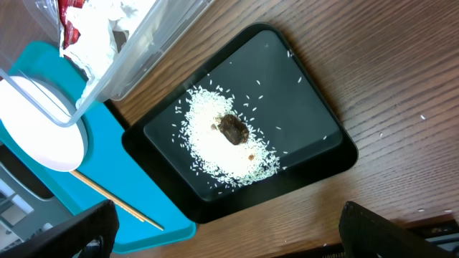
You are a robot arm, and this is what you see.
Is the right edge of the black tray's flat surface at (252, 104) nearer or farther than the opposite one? nearer
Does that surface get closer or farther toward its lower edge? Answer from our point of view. farther
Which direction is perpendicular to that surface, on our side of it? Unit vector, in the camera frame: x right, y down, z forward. x=-0.28, y=0.44, z=-0.85
